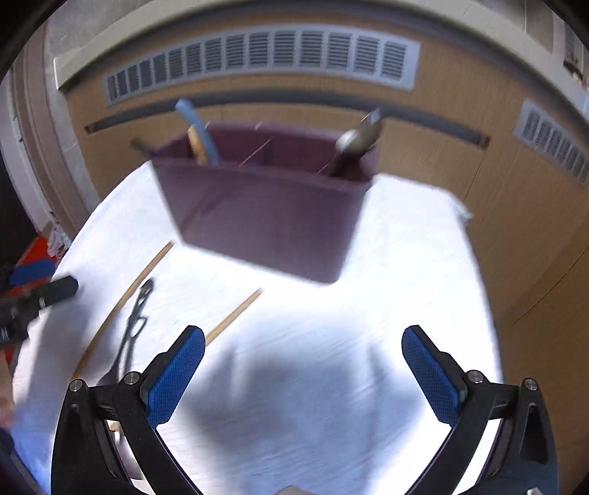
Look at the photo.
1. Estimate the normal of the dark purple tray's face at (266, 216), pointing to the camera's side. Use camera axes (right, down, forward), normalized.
x=-0.30, y=0.71, z=-0.64
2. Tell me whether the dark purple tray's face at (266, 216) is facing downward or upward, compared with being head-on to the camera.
downward
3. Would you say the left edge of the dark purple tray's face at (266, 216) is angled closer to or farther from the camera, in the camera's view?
farther from the camera
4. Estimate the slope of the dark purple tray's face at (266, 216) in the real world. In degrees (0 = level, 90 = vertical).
89 degrees
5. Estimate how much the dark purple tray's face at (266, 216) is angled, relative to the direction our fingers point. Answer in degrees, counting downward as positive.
36
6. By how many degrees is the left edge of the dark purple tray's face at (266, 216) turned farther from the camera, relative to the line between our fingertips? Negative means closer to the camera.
16
